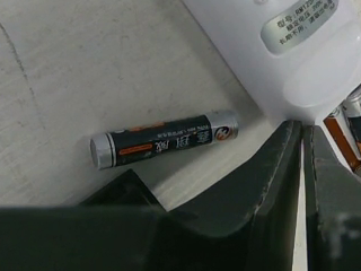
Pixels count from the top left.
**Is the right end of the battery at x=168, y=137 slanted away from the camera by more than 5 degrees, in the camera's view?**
Yes.

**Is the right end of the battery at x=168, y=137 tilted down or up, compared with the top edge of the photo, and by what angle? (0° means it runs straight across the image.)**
12 degrees up.

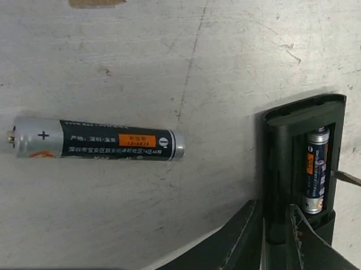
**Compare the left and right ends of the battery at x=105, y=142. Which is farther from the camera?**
Right.

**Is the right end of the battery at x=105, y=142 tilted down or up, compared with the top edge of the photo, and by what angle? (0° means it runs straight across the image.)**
4 degrees down.

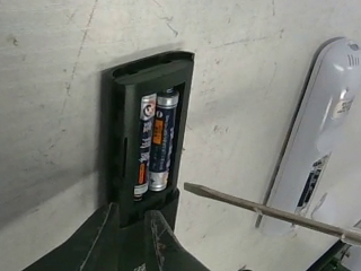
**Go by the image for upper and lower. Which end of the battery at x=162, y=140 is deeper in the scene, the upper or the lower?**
Lower.

